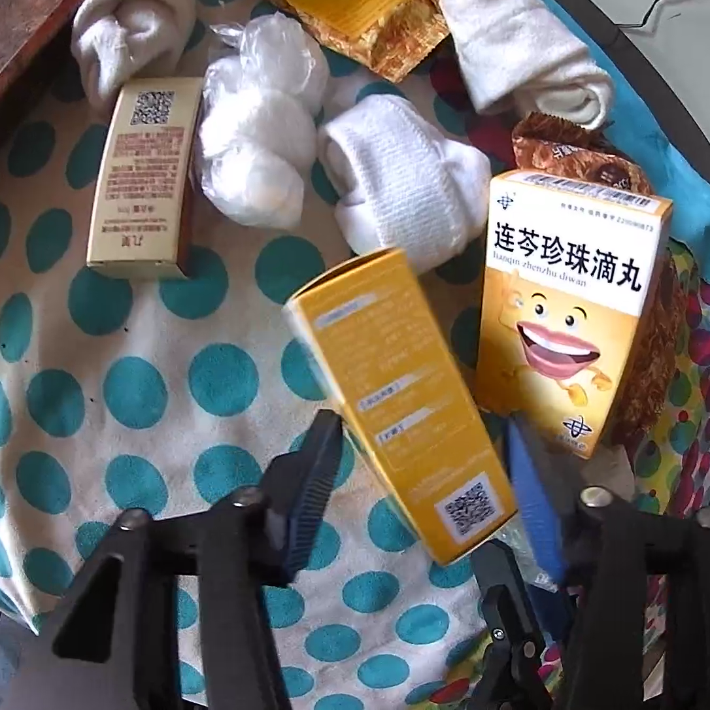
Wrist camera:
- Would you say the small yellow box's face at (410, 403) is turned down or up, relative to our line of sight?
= Down.
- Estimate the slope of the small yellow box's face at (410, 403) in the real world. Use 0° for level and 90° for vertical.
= 3 degrees.
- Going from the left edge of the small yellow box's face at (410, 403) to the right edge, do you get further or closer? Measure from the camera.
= Further.
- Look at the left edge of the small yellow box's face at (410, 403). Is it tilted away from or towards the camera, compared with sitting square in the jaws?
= Towards.
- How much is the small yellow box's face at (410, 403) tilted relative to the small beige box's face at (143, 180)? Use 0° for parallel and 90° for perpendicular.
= 3 degrees.
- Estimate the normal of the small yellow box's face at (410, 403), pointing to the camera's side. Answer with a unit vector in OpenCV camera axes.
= (0.22, 0.07, -0.97)
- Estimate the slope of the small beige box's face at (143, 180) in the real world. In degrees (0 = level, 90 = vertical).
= 0 degrees.
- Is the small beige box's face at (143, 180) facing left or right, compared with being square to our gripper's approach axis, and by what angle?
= Right by 25 degrees.
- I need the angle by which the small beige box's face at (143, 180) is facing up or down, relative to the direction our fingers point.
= Up by 20 degrees.
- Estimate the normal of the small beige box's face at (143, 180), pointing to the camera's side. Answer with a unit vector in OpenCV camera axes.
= (0.26, 0.03, -0.97)
